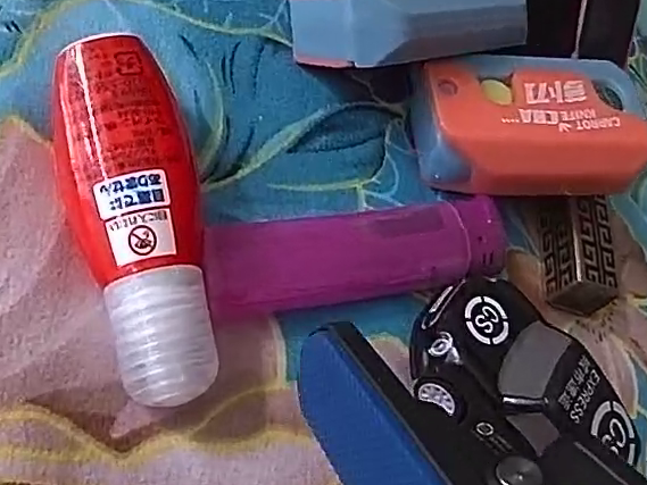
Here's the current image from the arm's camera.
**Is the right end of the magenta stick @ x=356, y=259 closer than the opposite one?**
No.

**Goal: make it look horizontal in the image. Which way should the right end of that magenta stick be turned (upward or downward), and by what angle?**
Turn it down by 8°.

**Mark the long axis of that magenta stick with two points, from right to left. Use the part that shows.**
x=504, y=235 and x=205, y=277

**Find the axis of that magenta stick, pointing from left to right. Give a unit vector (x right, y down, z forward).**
x=0.89, y=-0.09, z=0.44

